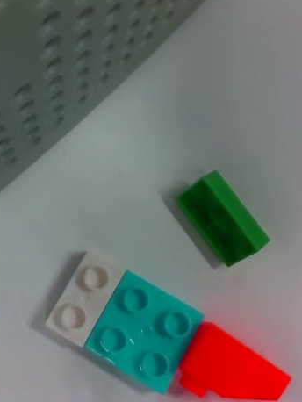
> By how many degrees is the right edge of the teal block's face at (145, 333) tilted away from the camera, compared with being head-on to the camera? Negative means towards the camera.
8
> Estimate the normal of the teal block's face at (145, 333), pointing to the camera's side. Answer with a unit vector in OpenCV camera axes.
(0.14, -0.23, -0.96)
